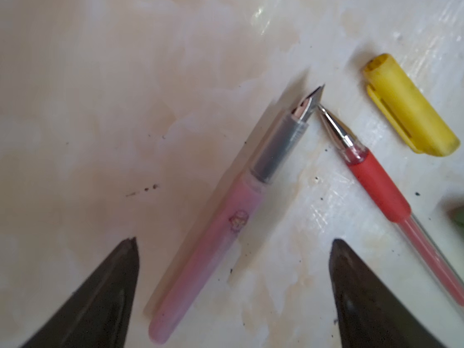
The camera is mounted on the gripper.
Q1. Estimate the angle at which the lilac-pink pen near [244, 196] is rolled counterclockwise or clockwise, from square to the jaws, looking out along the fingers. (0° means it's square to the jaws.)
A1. 32 degrees clockwise

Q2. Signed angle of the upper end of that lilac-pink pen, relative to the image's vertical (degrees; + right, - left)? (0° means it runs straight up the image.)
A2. 33

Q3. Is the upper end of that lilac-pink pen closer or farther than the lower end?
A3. closer

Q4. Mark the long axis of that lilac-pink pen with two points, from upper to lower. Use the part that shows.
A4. [318, 83] and [151, 339]

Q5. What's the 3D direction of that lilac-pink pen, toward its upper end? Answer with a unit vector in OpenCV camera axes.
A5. [0.52, -0.75, -0.40]

